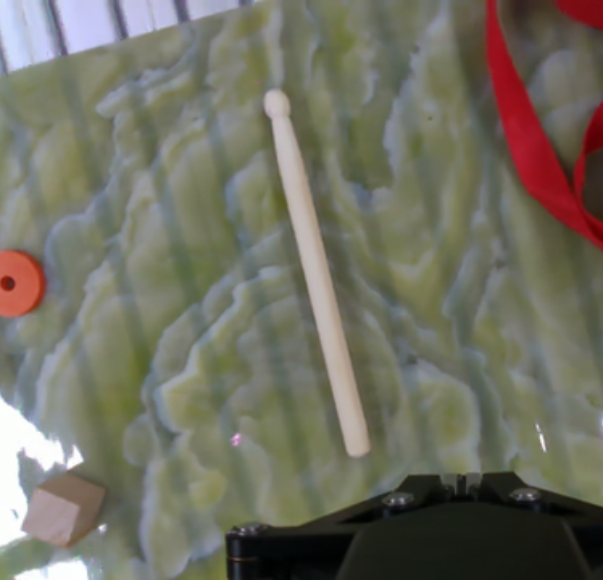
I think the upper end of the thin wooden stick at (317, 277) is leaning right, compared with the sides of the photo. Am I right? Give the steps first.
Ends: upper (272, 90); lower (360, 456)
Result: Nope.
